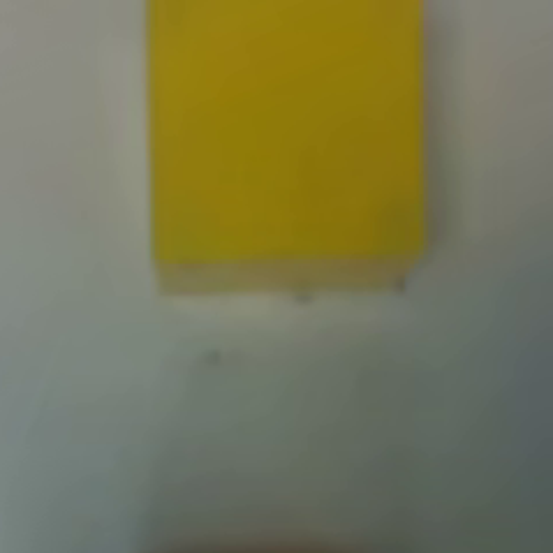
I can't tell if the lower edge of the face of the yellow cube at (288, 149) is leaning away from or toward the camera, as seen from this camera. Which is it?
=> Toward.
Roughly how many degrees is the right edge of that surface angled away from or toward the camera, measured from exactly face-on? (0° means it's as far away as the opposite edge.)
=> Away by 5°.
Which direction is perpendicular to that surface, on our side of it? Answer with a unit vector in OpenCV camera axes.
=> (0.07, -0.20, -0.98)
